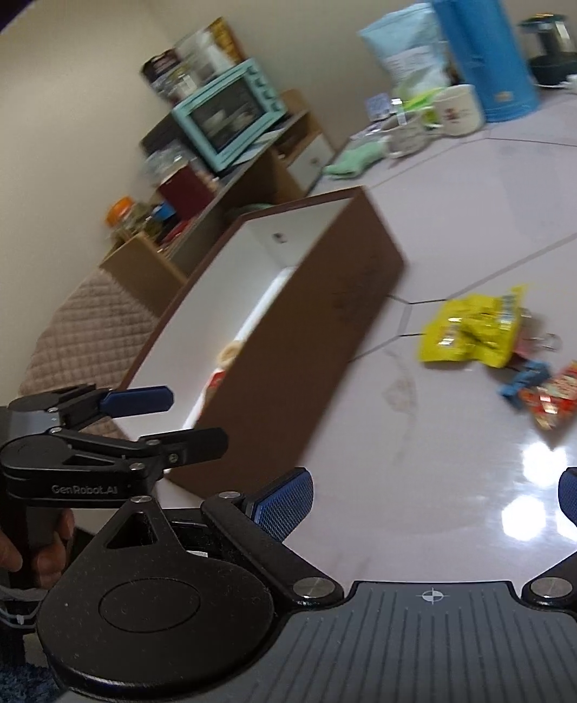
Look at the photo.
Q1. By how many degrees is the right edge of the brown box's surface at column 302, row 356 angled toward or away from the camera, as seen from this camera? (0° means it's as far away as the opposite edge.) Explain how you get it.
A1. Normal (right, down, forward): x=0.62, y=0.11, z=-0.78
Result: 41° away from the camera

